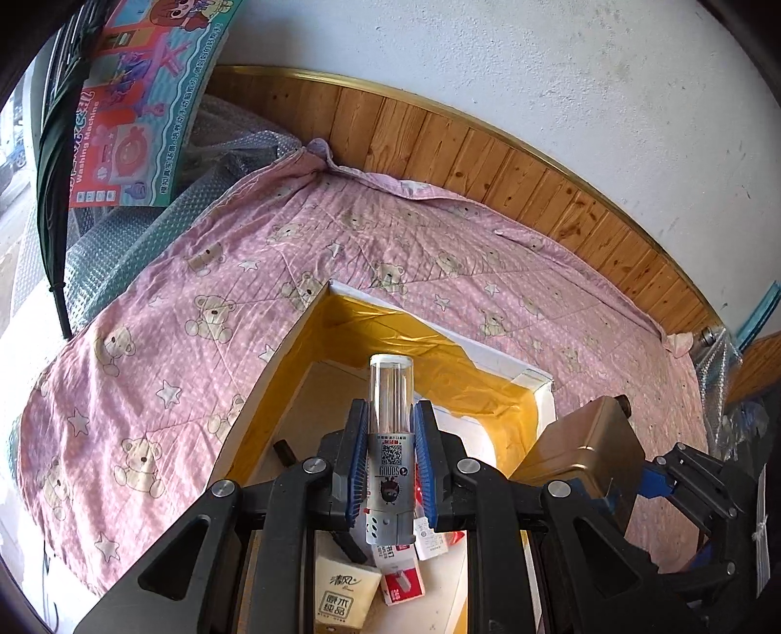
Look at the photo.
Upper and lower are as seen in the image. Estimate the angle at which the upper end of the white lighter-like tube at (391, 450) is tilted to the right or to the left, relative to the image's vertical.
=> 1° right
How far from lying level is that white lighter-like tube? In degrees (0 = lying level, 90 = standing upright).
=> 8°
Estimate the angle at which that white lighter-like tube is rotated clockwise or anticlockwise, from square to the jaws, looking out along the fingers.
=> 1° clockwise
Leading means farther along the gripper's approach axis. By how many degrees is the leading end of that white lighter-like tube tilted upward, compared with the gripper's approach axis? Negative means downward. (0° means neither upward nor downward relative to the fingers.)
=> 46
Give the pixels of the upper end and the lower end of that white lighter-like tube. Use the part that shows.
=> (392, 354) and (390, 545)
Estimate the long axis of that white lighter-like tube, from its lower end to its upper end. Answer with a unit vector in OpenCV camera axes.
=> [0.01, -0.86, 0.51]
